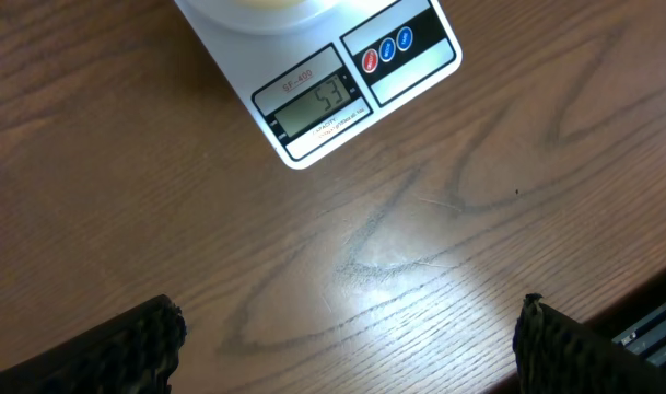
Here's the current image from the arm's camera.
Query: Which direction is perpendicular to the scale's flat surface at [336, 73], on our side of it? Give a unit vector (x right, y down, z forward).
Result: x=0.10, y=0.21, z=-0.97
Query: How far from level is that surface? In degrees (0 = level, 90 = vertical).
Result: 8 degrees
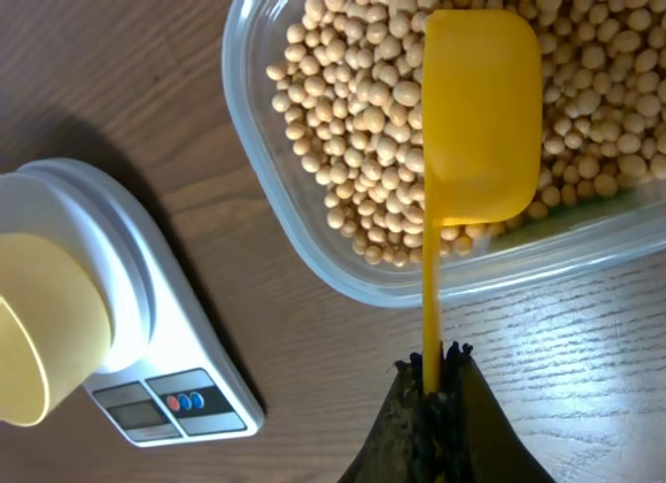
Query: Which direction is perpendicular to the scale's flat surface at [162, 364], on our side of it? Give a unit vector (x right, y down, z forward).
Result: x=-0.46, y=0.44, z=-0.77
